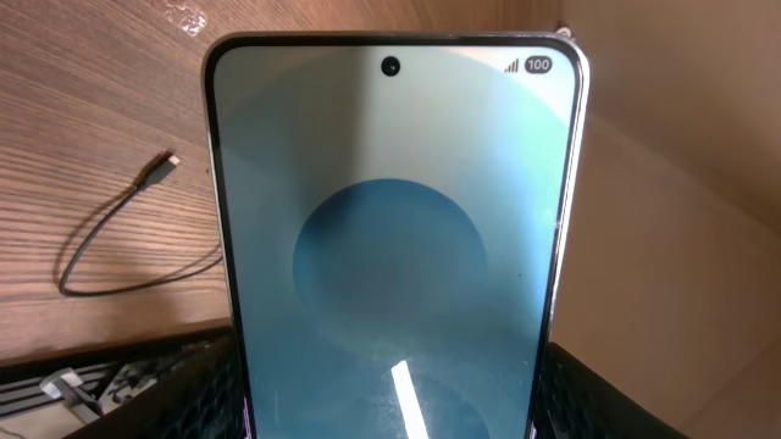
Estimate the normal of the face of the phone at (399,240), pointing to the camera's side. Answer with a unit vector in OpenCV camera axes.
x=-0.03, y=0.30, z=-0.95

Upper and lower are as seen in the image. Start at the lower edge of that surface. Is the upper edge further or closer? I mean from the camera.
Closer

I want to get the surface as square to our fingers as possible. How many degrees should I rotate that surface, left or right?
Turn it 2° right

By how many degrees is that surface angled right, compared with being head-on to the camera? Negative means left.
-1

